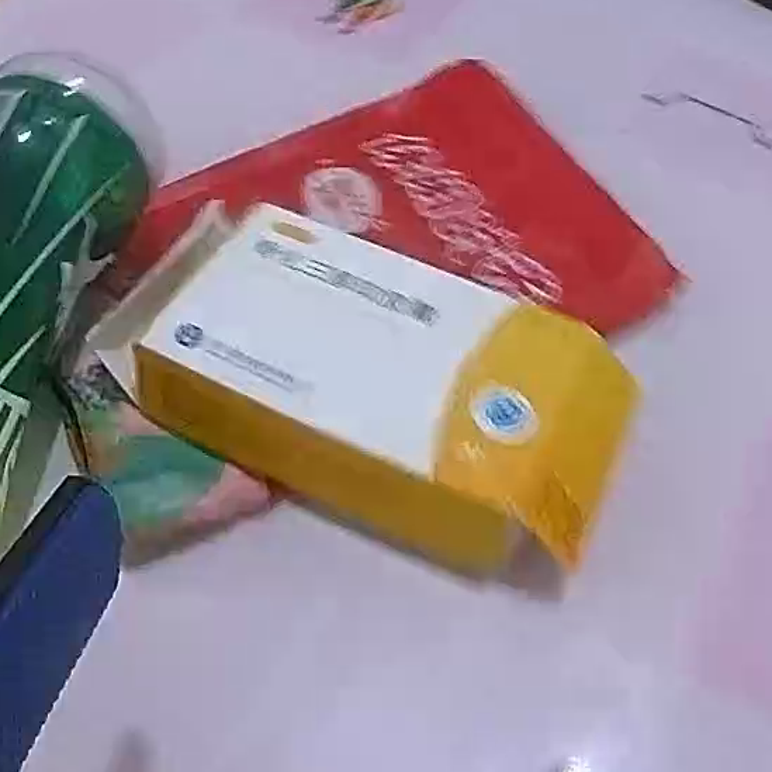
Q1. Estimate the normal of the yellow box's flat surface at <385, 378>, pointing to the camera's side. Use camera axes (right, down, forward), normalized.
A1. [0.05, -0.58, -0.82]

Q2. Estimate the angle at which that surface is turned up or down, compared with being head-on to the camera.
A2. up by 36°

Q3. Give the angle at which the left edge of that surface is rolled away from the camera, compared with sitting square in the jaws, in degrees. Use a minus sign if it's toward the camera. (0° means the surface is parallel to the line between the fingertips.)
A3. -7

